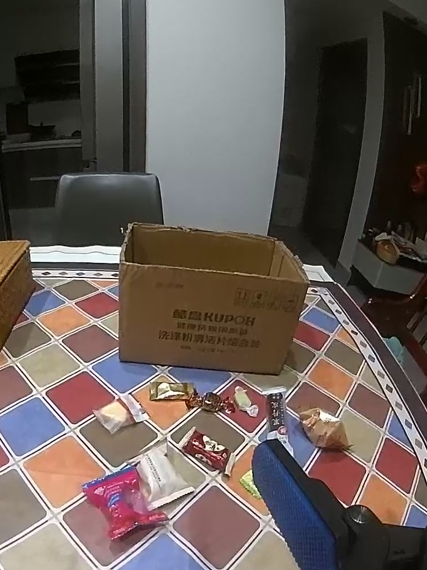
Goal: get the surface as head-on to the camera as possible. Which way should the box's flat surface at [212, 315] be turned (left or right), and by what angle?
turn it 5° left
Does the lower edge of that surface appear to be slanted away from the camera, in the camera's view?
yes
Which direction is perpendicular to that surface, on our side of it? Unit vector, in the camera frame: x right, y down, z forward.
x=0.08, y=0.49, z=-0.87
